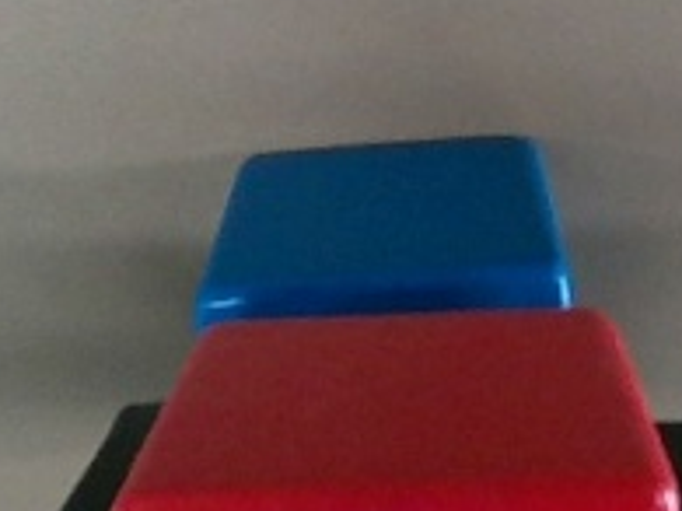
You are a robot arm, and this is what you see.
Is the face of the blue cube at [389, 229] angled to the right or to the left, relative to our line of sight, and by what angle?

7° to the left

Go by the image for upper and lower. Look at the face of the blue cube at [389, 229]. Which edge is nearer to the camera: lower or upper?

the lower edge

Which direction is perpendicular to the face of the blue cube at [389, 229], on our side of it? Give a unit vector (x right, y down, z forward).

x=-0.06, y=-0.89, z=-0.45

